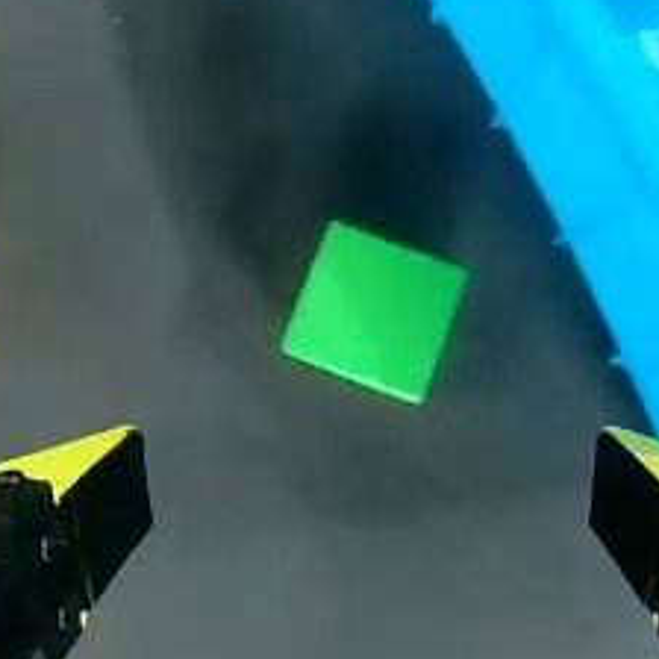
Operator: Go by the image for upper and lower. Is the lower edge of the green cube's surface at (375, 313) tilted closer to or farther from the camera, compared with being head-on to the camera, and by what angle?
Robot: Closer by 3°.
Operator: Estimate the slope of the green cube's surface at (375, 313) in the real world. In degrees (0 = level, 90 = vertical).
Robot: 3°.
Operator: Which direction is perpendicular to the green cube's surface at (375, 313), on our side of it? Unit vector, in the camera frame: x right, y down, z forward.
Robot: (-0.02, -0.02, -1.00)
